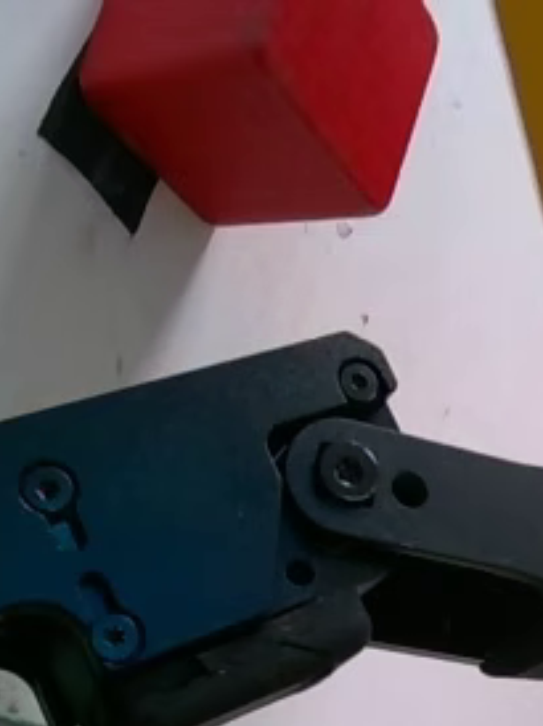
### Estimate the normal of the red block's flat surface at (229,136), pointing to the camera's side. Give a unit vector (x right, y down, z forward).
(-0.34, 0.85, -0.39)

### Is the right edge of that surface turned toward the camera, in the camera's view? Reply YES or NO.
YES

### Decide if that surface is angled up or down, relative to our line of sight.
Down.

